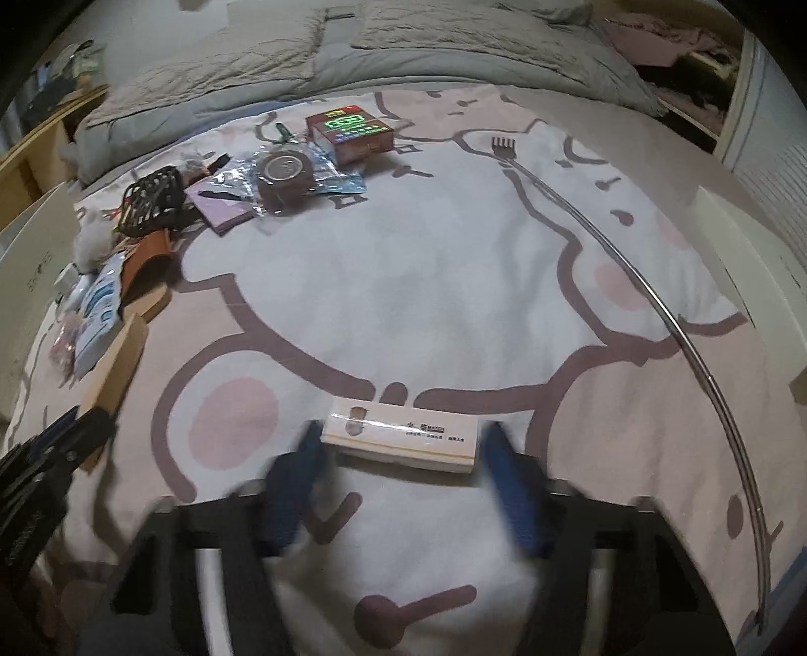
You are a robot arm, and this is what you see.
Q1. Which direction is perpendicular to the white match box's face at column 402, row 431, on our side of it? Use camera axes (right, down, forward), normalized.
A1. [-0.02, -0.57, -0.82]

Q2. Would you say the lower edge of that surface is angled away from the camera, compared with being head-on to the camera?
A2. No

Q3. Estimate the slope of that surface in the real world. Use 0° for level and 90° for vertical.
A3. 1°

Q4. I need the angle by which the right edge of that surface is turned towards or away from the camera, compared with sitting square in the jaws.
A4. Towards by 1°

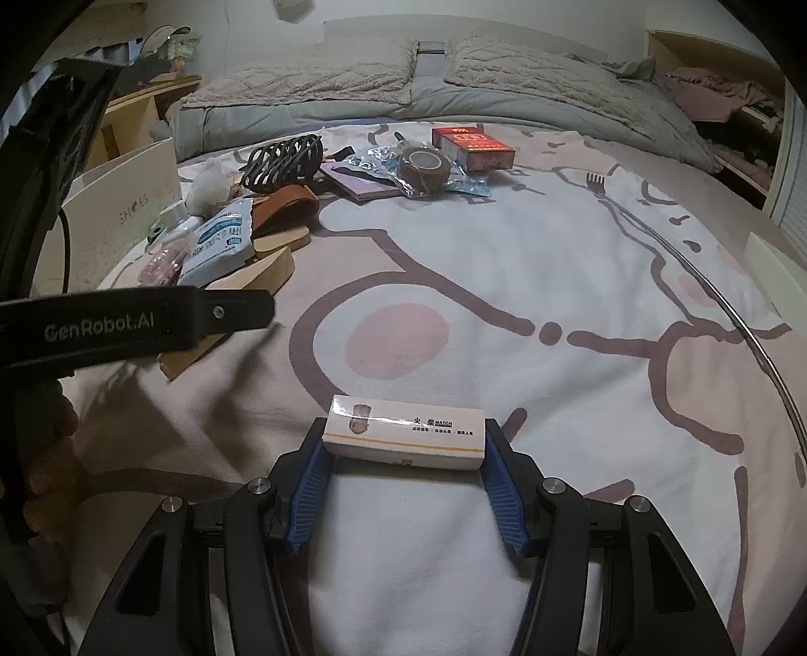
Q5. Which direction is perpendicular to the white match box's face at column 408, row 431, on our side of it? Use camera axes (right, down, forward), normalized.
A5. [0.00, -0.65, -0.76]

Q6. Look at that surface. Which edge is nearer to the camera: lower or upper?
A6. Lower

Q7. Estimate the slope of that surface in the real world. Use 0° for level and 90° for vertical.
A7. 4°

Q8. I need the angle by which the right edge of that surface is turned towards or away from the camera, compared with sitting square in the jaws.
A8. 0°

